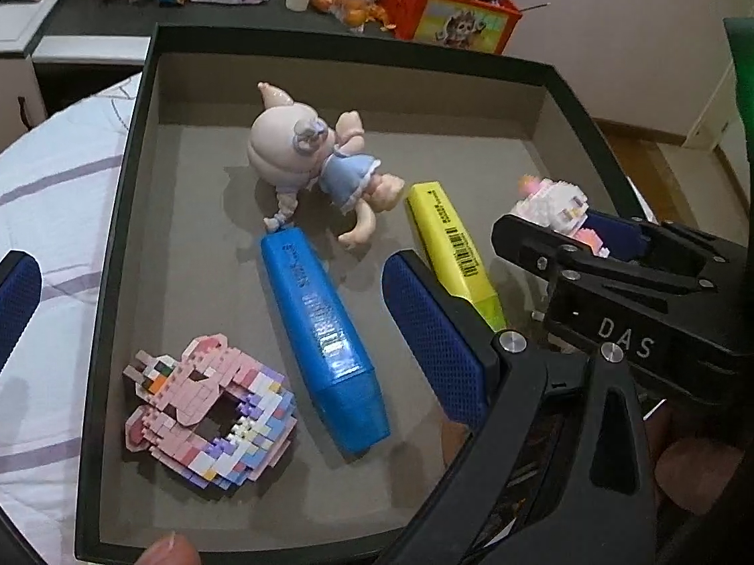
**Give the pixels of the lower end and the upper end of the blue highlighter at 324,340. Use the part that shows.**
370,448 and 276,231

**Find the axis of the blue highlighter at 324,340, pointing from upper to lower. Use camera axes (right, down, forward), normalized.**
[0.47, 0.84, -0.27]

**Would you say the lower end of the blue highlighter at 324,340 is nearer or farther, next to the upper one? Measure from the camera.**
nearer

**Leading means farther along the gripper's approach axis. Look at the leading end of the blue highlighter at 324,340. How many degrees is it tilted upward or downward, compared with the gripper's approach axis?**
up by 28°

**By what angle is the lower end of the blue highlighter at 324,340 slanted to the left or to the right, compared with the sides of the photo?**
right by 23°

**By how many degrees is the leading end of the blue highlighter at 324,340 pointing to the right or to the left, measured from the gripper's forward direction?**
left by 17°

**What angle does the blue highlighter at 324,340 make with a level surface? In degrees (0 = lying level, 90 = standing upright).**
3°

